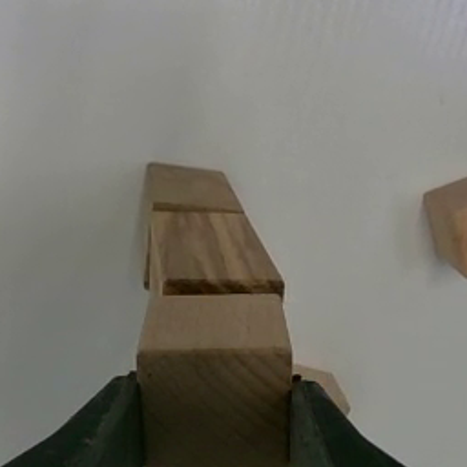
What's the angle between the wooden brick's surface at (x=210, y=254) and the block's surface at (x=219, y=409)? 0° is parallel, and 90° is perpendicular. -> 86°.
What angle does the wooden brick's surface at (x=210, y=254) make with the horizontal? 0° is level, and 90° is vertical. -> 90°.
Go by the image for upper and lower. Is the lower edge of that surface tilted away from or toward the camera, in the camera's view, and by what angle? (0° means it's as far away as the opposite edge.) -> Toward the camera by 70°.
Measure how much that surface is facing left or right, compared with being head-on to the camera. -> Right by 4°.
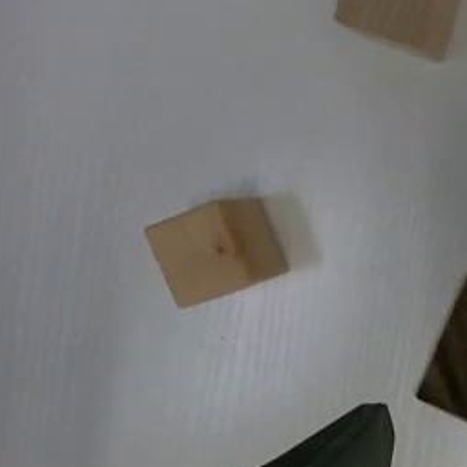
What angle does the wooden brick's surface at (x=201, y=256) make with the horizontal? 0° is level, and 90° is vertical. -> 1°.
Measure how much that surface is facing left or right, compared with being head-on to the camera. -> Left by 29°.
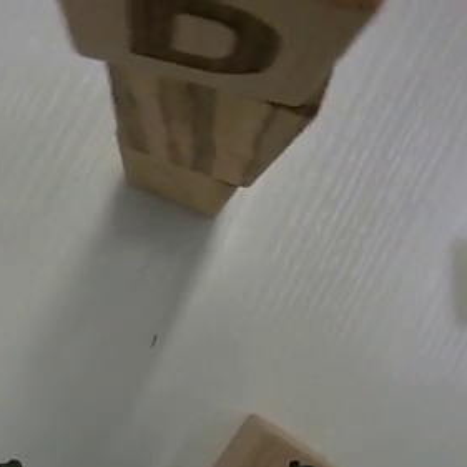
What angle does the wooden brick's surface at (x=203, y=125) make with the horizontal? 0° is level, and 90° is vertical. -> 89°.
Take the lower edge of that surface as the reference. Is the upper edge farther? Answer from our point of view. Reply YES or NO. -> NO
